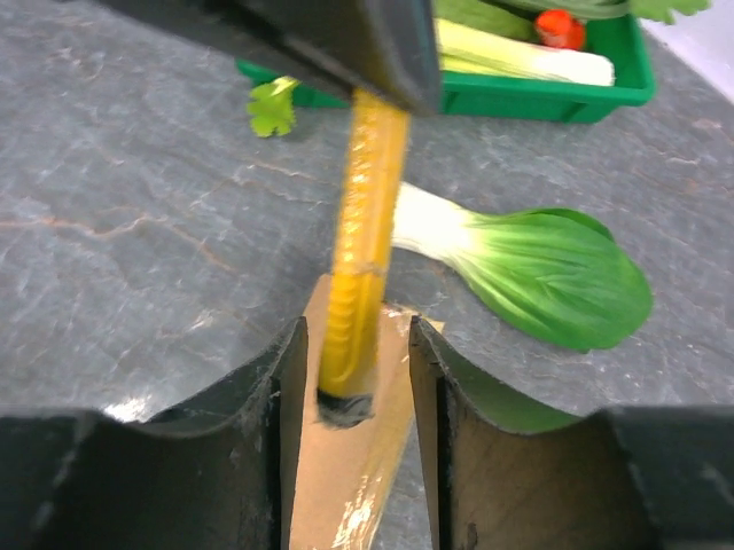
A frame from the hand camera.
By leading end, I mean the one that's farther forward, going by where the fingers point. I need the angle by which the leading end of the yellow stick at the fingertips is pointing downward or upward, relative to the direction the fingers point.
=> 52 deg upward.
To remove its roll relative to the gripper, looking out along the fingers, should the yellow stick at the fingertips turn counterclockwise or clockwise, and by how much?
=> Turn it 11 deg counterclockwise.
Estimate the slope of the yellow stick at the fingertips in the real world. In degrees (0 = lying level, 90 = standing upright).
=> 29 deg.
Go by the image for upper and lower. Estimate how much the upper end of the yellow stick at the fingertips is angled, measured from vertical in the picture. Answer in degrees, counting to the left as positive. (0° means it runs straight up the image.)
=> -9
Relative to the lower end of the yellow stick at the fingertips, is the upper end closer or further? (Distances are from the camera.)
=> Closer.
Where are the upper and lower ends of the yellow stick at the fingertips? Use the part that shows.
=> (388, 93) and (338, 426)
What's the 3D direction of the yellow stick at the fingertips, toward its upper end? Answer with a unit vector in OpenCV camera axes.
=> [0.15, -0.97, -0.21]
